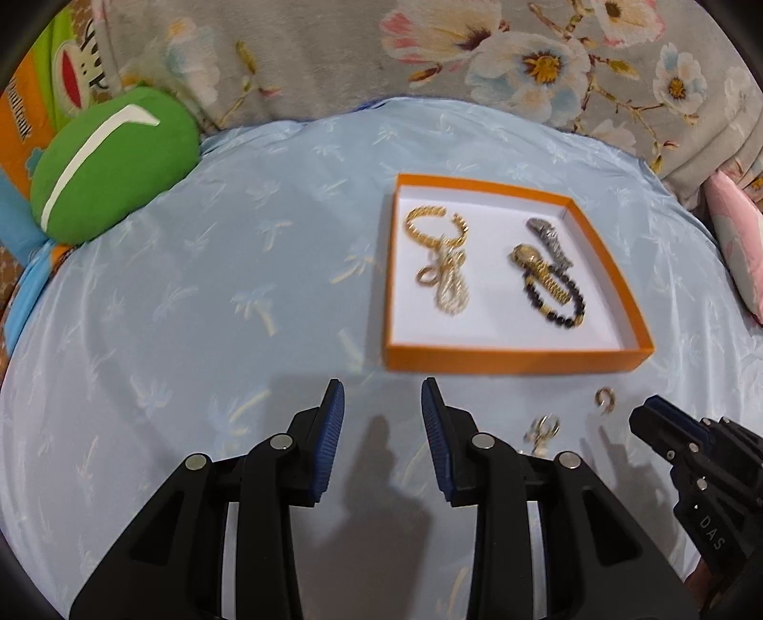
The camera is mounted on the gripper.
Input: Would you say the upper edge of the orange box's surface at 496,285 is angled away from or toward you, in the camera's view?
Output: Away.
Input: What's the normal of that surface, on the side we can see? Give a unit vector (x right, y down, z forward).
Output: [0.01, -0.60, -0.80]
